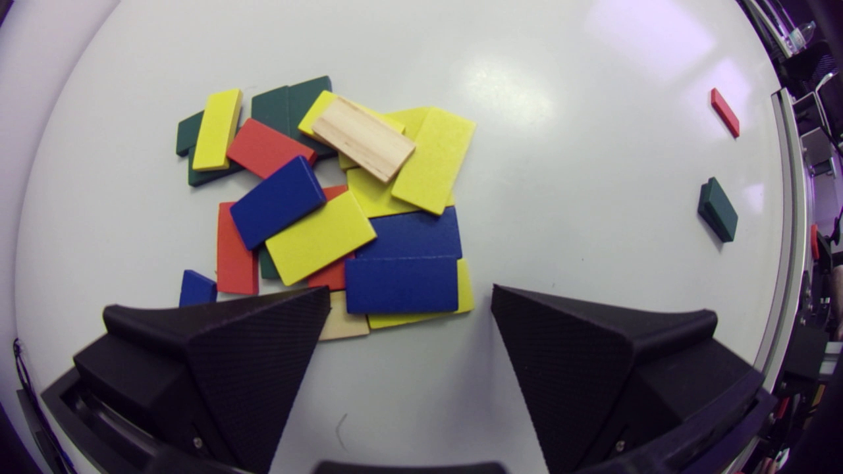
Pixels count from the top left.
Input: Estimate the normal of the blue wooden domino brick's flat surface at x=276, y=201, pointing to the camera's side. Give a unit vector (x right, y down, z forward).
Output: x=-0.05, y=0.13, z=-0.99
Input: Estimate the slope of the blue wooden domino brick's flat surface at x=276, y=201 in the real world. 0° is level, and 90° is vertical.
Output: 12°.
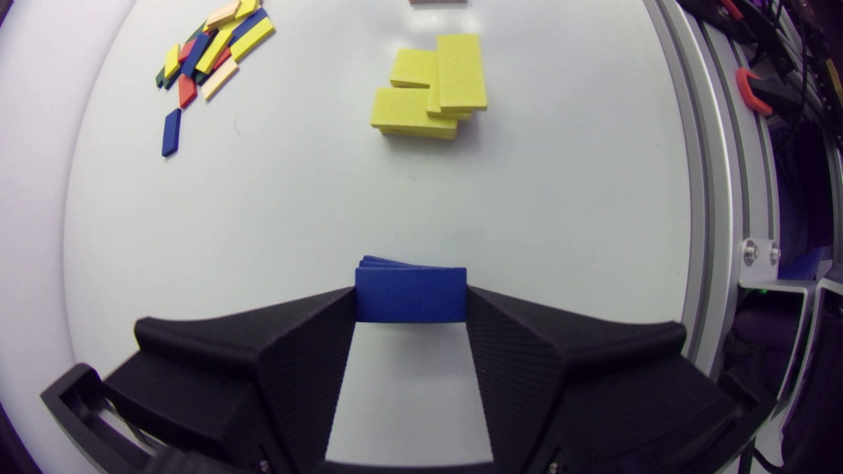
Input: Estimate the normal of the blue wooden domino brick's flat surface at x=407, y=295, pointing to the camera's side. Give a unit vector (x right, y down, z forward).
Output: x=0.01, y=-0.14, z=-0.99
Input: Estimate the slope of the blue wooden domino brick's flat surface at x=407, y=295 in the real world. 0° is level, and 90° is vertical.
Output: 10°.
